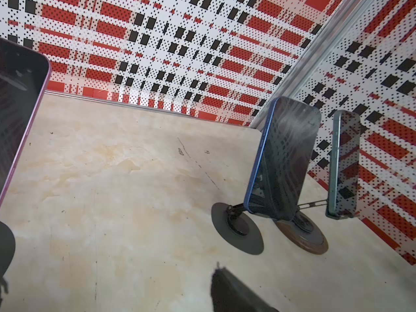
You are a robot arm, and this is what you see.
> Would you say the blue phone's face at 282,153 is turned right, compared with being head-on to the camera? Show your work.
Normal (right, down, forward): (0.54, 0.07, -0.84)
Result: Yes
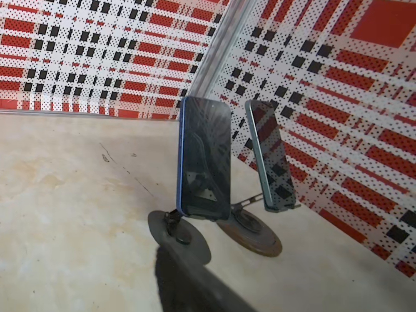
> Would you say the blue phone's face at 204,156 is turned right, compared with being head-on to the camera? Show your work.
Normal (right, down, forward): (0.66, -0.03, -0.75)
Result: Yes
